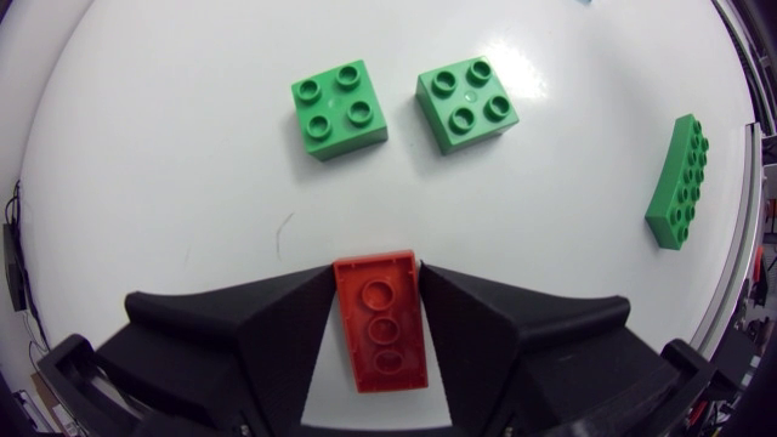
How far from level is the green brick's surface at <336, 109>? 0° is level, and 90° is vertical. 2 degrees
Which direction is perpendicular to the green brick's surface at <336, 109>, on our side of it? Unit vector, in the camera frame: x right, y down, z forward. x=0.00, y=0.04, z=-1.00
